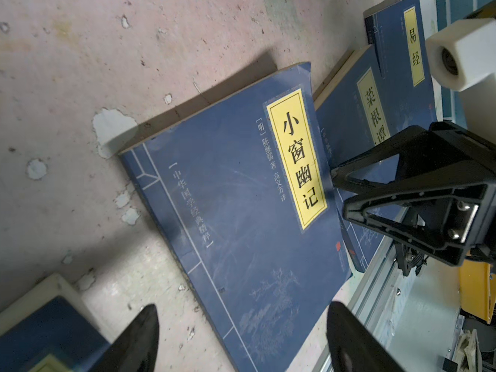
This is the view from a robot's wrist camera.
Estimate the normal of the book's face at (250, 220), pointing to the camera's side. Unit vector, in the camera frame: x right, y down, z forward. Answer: (0.62, 0.14, -0.77)
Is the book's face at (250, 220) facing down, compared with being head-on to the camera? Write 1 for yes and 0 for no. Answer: 1
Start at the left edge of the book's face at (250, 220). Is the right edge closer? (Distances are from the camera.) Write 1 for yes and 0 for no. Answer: 0
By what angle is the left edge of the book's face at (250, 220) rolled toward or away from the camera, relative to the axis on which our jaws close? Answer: Toward by 36°
